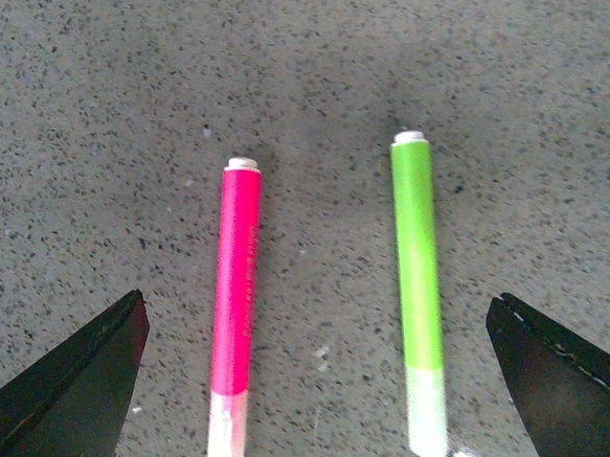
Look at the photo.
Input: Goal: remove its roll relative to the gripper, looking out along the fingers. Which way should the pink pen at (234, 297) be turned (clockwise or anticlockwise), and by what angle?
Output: Turn it 3° anticlockwise.
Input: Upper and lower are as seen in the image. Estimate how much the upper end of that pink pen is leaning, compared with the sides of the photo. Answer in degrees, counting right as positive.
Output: 4
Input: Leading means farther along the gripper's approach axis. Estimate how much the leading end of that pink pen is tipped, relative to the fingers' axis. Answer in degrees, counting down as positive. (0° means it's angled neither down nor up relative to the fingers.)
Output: -56
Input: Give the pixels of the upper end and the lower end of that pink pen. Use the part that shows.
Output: (243, 158) and (224, 456)
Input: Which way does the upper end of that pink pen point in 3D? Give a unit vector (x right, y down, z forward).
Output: [0.05, -1.00, 0.03]
